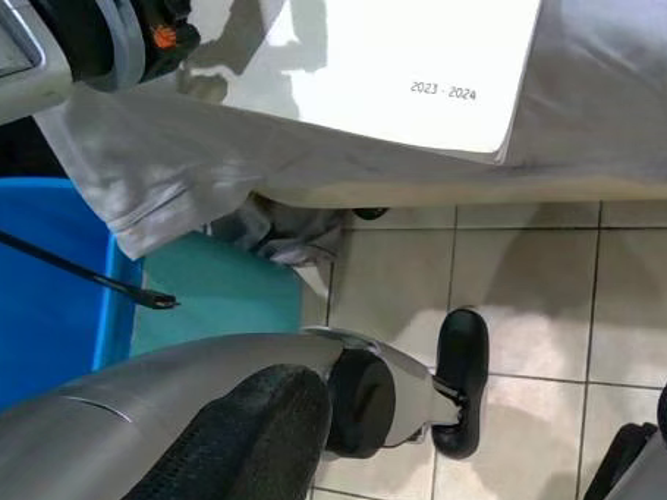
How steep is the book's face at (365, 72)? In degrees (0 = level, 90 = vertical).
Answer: 24°.
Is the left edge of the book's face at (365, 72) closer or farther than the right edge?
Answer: Farther.
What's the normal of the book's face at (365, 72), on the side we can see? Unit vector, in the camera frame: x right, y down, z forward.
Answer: (-0.51, 0.27, -0.82)
